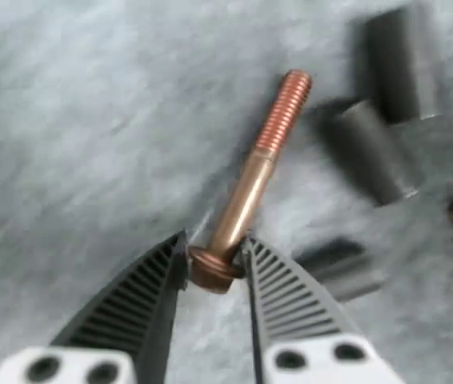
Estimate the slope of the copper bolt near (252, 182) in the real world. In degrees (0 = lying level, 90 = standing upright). 16 degrees
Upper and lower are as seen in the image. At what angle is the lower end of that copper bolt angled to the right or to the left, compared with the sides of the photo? to the left by 24 degrees
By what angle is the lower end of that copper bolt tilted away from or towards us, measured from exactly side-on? towards us by 8 degrees
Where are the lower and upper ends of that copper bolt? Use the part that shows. (204, 288) and (303, 71)
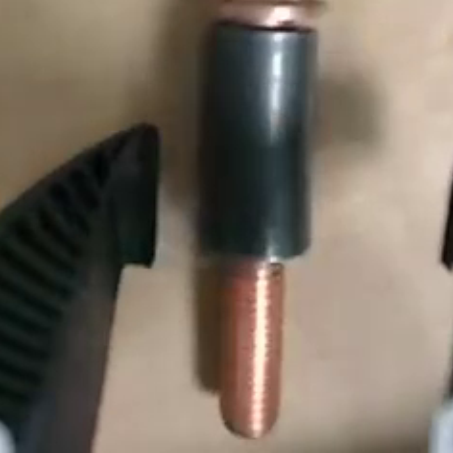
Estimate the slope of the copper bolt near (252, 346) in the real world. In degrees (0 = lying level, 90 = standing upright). 2 degrees
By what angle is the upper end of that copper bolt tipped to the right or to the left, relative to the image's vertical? to the right by 2 degrees
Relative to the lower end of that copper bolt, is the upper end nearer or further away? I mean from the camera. nearer
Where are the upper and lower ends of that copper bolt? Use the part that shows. (254, 261) and (249, 438)
